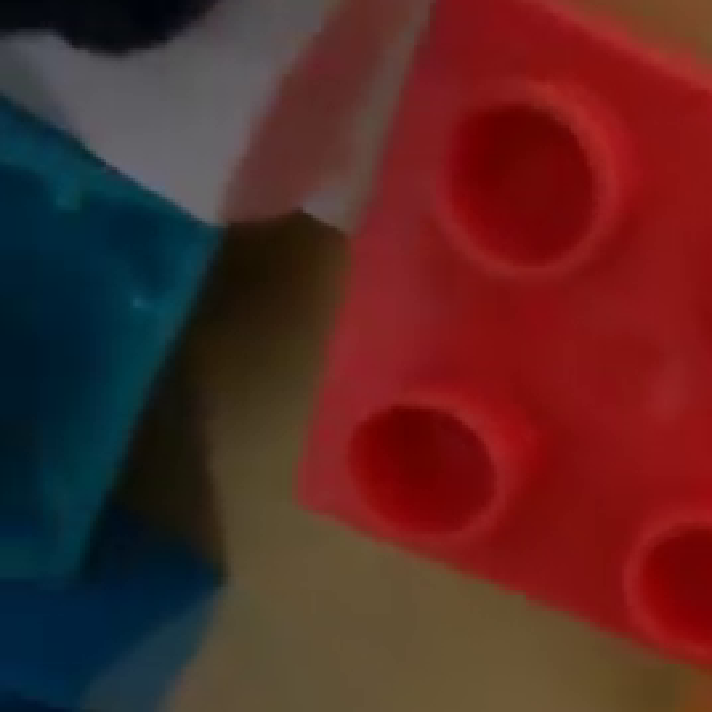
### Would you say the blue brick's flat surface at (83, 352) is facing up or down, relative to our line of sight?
down

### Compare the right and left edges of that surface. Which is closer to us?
right

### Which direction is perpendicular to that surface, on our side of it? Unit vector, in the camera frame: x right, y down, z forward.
(-0.23, 0.38, -0.90)

